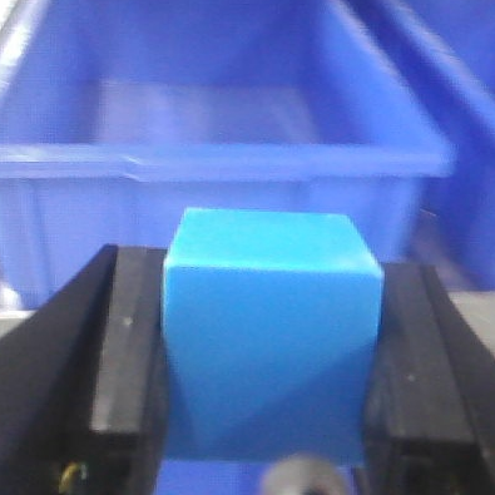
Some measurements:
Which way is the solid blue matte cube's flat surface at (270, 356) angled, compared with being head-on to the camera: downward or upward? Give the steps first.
Normal (right, down, forward): x=0.00, y=0.46, z=-0.89
Result: down
